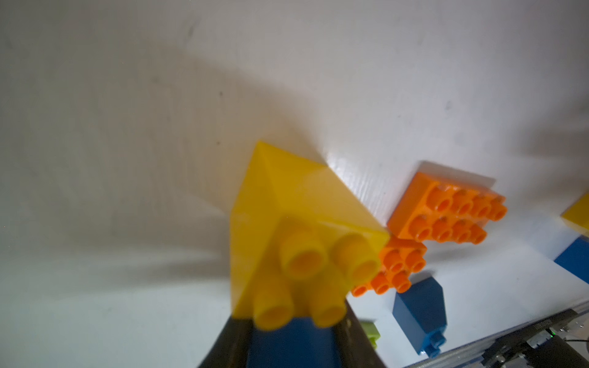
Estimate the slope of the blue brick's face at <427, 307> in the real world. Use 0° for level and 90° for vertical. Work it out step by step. Normal (right, down, forward): [-0.01, -0.64, -0.77]
Up: [0.26, 0.51, -0.82]
Result: 73°
